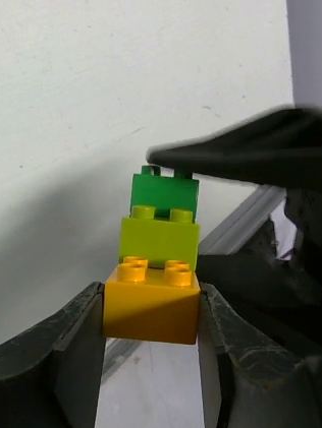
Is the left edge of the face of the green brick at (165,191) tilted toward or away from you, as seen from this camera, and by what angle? Toward by 1°
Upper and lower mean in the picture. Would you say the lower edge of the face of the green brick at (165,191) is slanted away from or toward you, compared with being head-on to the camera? Toward
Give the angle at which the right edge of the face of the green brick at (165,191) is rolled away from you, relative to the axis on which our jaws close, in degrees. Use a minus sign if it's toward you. 2
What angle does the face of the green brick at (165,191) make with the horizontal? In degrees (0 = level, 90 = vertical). 54°
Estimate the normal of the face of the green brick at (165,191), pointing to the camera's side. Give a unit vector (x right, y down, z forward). (0.01, -0.28, -0.96)
